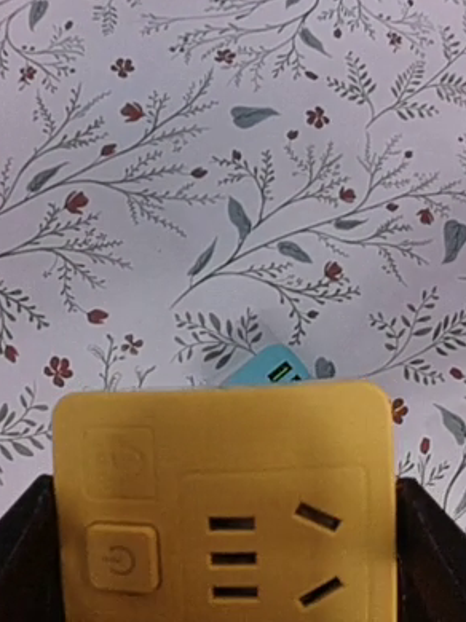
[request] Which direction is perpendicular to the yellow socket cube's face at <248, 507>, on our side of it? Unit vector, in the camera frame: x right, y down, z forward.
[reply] (-0.10, -0.12, -0.99)
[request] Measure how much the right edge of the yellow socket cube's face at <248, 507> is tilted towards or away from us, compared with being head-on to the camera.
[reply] Towards us by 4°
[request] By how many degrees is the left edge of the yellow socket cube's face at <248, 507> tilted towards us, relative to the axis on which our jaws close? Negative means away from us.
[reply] -6
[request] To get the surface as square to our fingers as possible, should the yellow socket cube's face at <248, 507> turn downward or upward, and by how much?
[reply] Turn it downward by 40°
